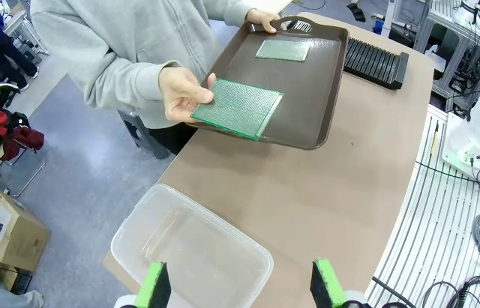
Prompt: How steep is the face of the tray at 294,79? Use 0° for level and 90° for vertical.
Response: 8 degrees

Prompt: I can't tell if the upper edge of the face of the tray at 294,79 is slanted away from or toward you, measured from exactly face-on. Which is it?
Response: away

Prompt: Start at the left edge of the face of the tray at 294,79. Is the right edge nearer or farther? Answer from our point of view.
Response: nearer

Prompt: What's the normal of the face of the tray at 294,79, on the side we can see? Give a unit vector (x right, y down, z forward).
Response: (-0.27, -0.51, -0.81)

